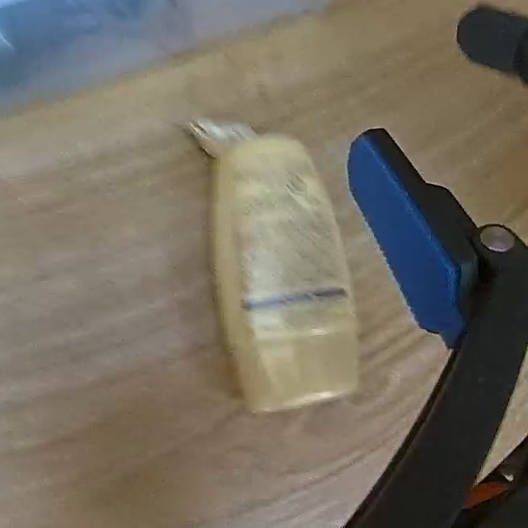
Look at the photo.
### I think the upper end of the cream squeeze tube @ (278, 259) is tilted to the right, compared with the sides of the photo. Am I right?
No.

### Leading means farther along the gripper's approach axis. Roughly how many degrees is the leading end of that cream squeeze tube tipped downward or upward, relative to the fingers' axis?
27° up.

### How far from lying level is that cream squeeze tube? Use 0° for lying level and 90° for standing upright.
2°.

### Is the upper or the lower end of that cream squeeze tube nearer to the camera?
Lower.

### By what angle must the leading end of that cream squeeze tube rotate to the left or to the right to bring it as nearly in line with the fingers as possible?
Turn it 5° right.

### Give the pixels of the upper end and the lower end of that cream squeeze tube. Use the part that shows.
(246, 109) and (304, 407)

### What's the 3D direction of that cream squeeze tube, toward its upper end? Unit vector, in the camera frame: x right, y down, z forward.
(-0.18, -0.94, 0.28)

